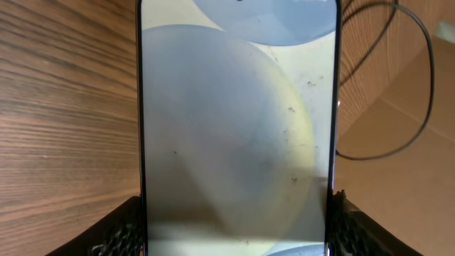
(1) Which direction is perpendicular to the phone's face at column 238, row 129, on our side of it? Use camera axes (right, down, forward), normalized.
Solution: [0.04, 0.18, -0.98]
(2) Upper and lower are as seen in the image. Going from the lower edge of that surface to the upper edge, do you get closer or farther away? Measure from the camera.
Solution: Closer
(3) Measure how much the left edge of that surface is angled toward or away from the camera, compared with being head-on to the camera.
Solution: 5 degrees toward the camera
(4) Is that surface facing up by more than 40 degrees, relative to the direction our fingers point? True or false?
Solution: False
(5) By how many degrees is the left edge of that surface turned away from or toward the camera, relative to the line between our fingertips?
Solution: 2 degrees toward the camera
